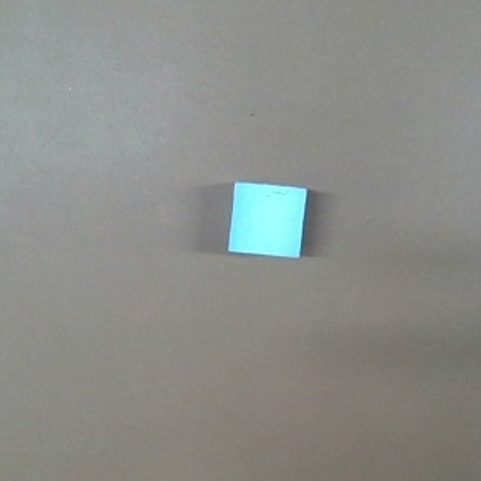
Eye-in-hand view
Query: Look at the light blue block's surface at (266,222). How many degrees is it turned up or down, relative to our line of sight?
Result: Down by 4°
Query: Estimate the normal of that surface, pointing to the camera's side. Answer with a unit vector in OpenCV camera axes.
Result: [-0.02, 0.10, -0.99]
